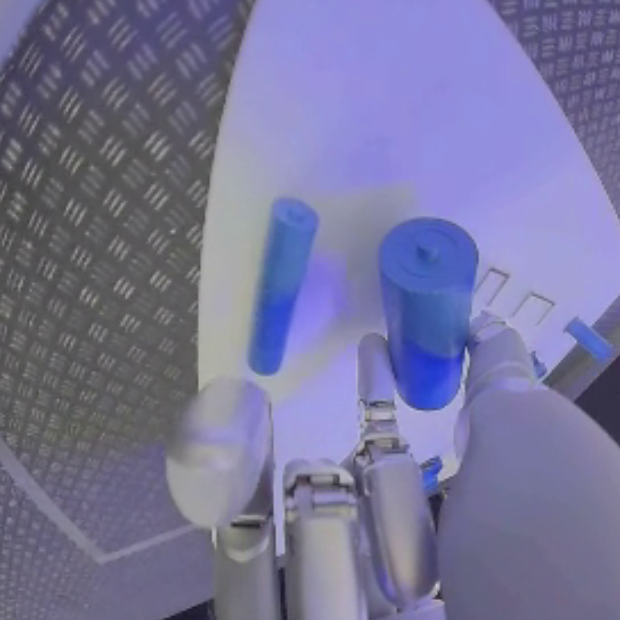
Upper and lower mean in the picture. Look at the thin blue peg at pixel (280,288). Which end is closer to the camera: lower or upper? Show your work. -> Ends: lower (263,375); upper (302,202)
Axis, upper to lower (right, down, forward): [-0.27, 0.75, 0.60]
Result: Upper
